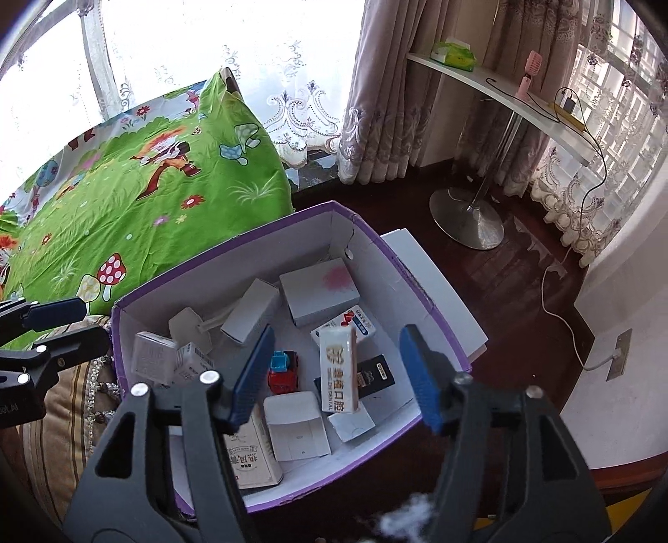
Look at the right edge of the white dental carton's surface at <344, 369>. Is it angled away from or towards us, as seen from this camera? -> towards
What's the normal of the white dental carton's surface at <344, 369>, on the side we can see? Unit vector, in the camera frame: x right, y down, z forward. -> x=-0.40, y=-0.36, z=-0.84
